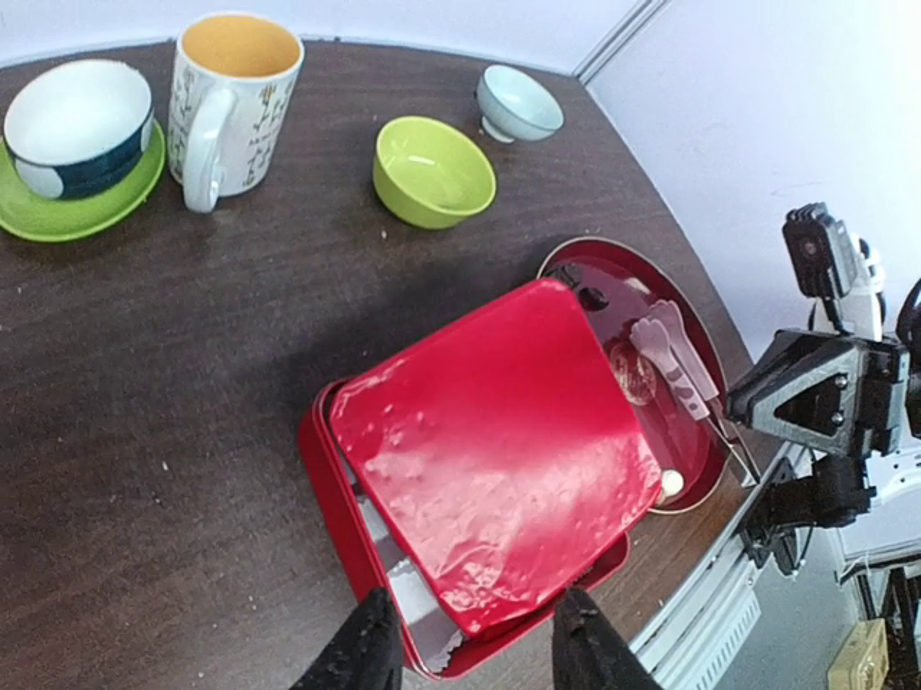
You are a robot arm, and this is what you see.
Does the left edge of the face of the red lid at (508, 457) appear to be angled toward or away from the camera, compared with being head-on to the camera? Toward the camera.
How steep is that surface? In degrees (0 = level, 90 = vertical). 16°.
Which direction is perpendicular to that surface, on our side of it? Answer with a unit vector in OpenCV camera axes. [0.36, -0.19, -0.91]
